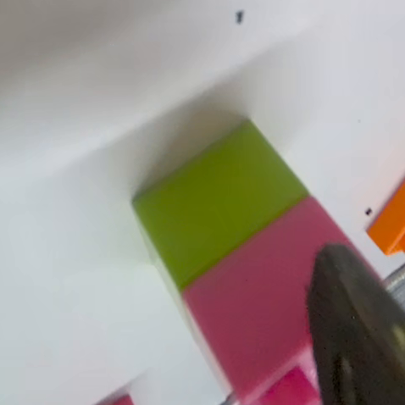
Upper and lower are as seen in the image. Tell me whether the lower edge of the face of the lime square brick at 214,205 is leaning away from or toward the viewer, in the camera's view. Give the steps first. Normal (right, down, forward): x=-0.15, y=-0.34, z=-0.93
Result: toward the viewer
